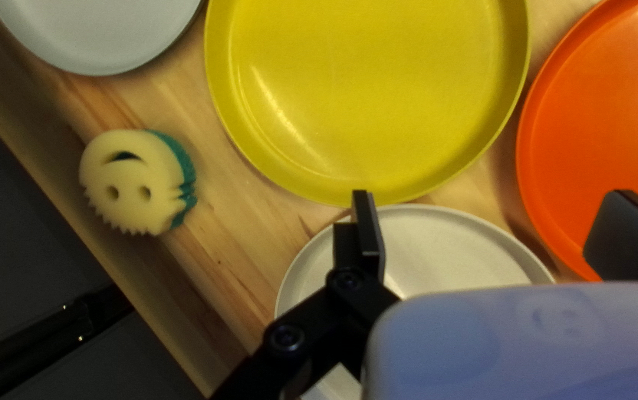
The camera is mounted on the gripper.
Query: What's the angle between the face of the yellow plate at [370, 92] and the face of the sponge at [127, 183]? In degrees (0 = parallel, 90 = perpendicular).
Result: 0°
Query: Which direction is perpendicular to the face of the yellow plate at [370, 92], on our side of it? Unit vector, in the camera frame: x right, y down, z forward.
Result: [-0.24, 0.18, -0.95]
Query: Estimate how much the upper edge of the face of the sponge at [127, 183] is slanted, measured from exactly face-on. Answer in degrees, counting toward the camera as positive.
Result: 12
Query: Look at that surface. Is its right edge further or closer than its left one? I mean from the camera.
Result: Closer
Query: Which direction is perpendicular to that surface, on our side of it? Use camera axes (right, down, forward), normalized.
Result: [-0.24, 0.19, -0.95]
